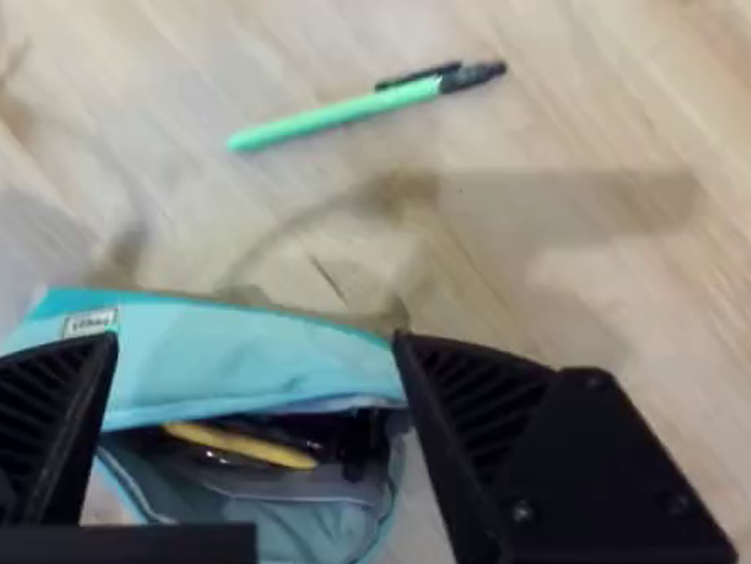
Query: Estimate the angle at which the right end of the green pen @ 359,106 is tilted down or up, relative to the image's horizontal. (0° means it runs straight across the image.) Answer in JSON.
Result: {"direction": "up", "degrees": 17}
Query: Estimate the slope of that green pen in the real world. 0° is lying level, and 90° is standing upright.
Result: 0°
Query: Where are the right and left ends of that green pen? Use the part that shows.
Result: 504,61 and 228,146
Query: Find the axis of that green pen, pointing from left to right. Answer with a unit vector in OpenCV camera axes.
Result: [0.97, -0.24, -0.02]
